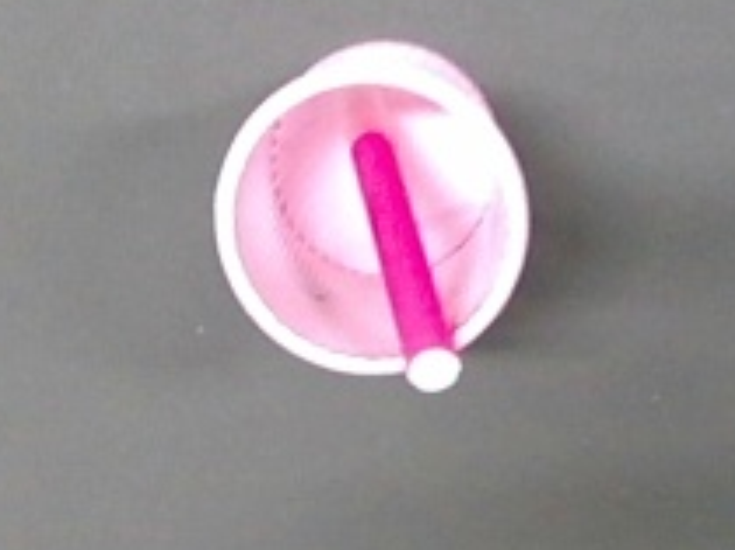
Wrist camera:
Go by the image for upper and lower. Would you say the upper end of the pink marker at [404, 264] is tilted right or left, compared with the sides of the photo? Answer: left
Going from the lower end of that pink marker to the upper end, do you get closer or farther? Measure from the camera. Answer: farther
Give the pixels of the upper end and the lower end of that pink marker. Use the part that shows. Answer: [367, 132] and [440, 391]
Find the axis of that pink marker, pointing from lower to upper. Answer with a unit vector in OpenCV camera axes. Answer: [-0.19, -0.72, 0.67]
